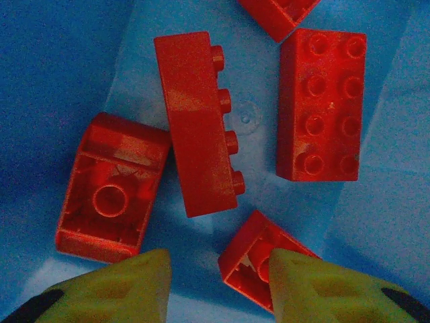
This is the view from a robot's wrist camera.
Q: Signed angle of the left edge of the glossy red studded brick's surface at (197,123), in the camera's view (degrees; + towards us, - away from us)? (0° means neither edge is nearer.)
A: 2
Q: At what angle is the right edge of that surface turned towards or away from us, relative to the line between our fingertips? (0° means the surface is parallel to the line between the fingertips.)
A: away from us by 7°
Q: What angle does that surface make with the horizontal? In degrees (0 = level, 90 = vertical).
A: 1°
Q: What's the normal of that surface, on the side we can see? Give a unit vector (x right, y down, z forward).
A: x=0.11, y=0.11, z=-0.99
